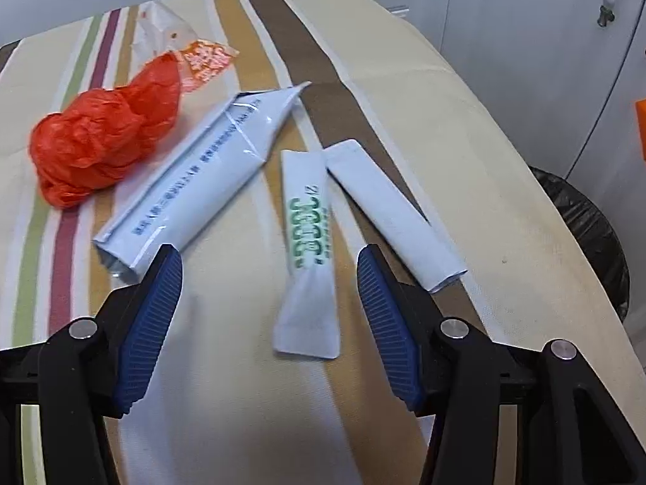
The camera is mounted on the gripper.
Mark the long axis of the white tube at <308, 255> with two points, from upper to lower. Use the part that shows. <307, 150> and <308, 359>
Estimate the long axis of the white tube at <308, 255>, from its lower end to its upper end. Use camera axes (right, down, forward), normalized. [-0.02, -0.96, 0.29]
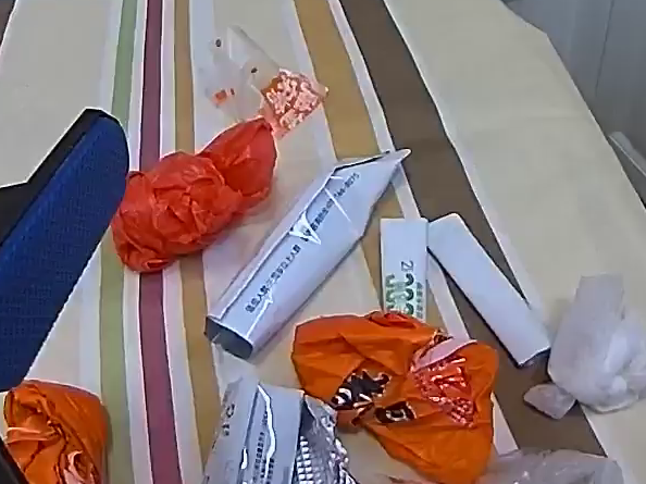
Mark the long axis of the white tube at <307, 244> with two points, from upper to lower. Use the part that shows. <389, 138> and <224, 348>
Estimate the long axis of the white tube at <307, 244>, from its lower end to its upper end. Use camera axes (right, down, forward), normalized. [0.52, -0.70, 0.49]
